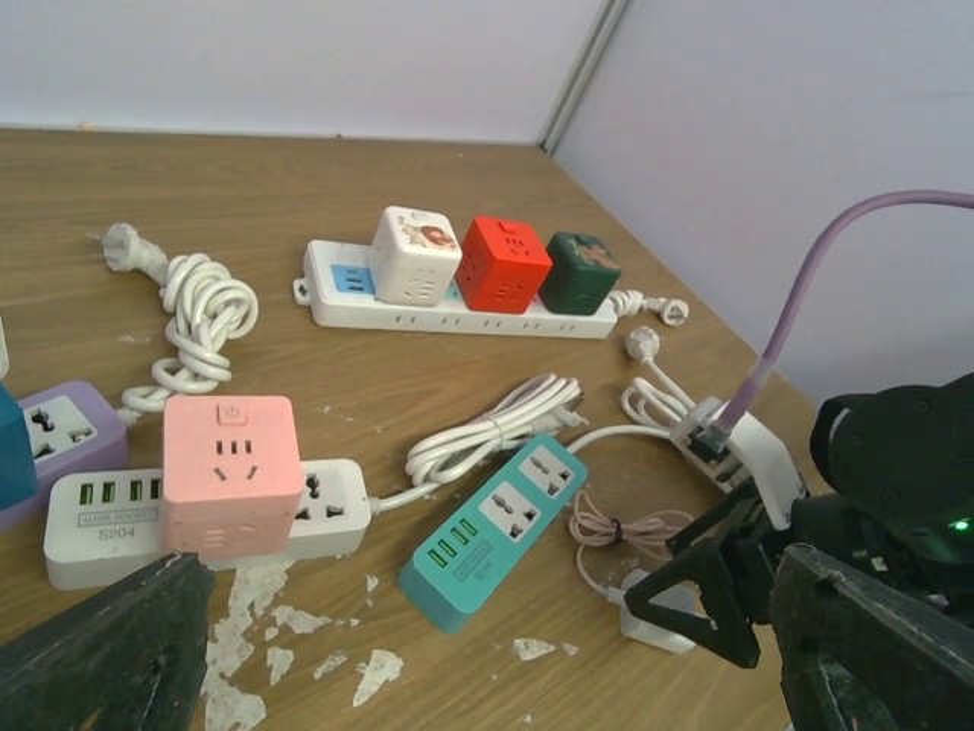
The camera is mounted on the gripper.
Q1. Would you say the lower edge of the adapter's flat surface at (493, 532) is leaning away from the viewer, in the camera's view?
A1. no

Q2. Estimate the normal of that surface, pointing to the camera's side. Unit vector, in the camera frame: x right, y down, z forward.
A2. (0.37, -0.67, -0.64)

